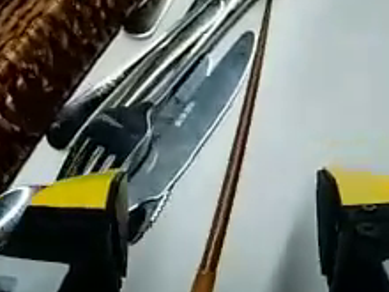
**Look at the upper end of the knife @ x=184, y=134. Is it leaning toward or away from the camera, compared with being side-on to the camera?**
Away.

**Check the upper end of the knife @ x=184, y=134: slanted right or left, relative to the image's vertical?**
Right.

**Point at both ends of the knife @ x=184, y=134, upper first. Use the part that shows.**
x=249, y=30 and x=118, y=235

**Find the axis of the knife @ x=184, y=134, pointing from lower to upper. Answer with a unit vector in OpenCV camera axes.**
x=0.50, y=-0.82, z=0.28

